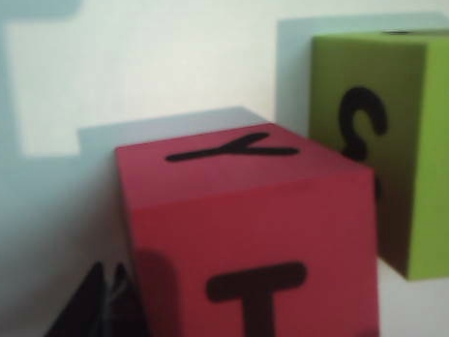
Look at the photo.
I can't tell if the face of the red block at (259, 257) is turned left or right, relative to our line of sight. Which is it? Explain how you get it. Normal (right, down, forward): (0.26, 0.26, -0.93)
Result: right
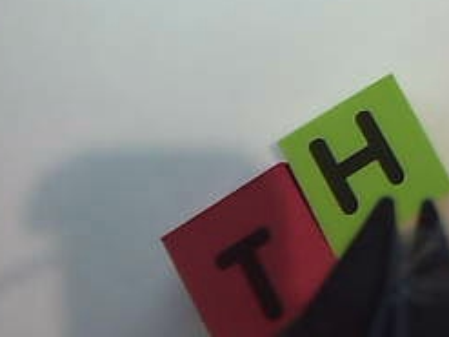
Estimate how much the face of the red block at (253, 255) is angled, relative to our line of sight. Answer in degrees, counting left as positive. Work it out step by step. Normal (right, down, forward): (-0.22, -0.03, -0.97)
Result: 11
